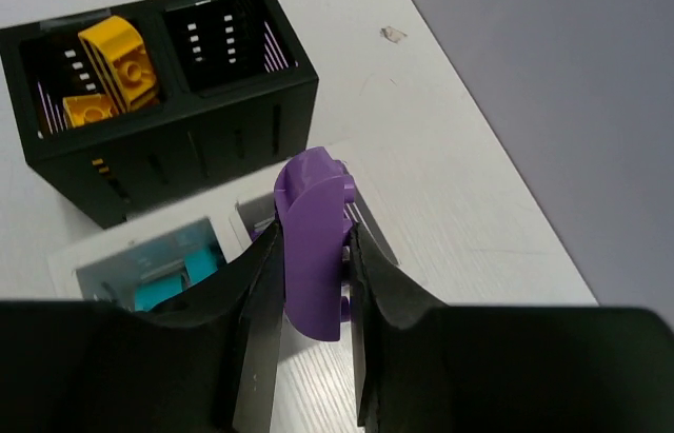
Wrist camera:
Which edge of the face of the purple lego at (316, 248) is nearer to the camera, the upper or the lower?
The upper edge.

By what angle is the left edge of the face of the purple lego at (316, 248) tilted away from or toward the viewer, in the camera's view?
Toward the viewer by 3°.

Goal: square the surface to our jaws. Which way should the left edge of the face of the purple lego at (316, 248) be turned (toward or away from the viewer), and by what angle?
Turn it away from the viewer by 5°.

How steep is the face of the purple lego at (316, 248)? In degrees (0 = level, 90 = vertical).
46°.

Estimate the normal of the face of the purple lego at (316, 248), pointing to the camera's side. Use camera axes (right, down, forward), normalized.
x=0.09, y=0.46, z=-0.89

